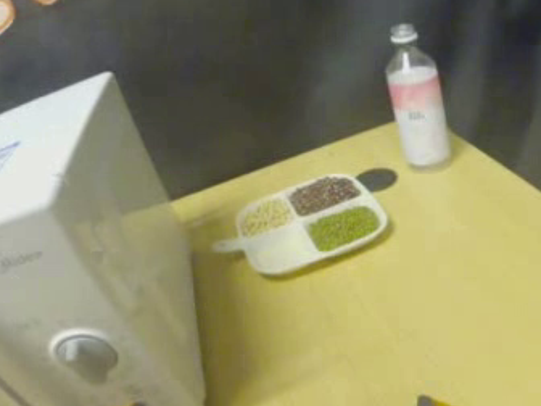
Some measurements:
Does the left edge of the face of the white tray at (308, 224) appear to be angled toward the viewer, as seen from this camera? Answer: no
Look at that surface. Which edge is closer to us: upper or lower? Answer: lower
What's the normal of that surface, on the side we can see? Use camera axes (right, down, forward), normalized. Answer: x=-0.33, y=-0.74, z=-0.59
